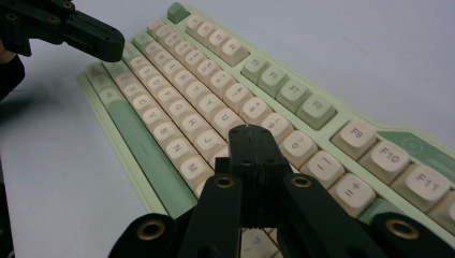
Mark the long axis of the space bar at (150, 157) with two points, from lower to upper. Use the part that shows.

(186, 210) and (113, 101)

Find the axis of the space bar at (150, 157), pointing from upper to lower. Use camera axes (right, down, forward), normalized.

[0.61, 0.60, -0.51]

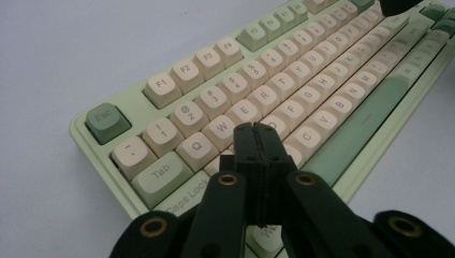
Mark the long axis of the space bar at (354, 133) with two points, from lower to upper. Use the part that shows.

(314, 180) and (401, 78)

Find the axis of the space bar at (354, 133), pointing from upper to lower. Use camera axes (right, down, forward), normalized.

[-0.72, 0.56, -0.41]

